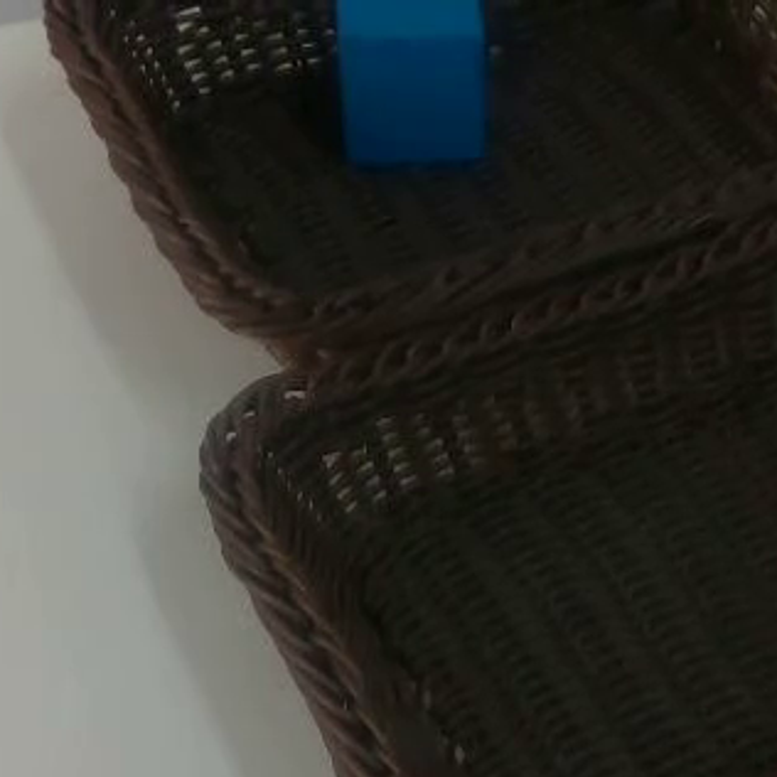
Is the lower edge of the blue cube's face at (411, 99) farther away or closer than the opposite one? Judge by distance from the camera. Farther away.
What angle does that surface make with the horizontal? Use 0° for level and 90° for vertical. 83 deg.
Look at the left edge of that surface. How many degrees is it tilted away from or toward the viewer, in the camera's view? 5 deg toward the viewer.
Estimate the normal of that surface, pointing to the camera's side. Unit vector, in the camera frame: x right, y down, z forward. x=0.07, y=0.67, z=-0.74
